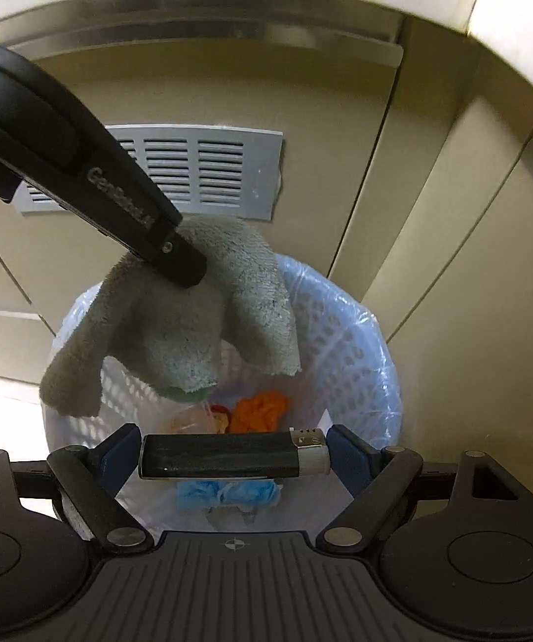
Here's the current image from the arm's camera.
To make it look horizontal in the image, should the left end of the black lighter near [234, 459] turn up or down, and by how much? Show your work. Ends: left [139, 458]; right [329, 454]
Result: turn it 1 degree up
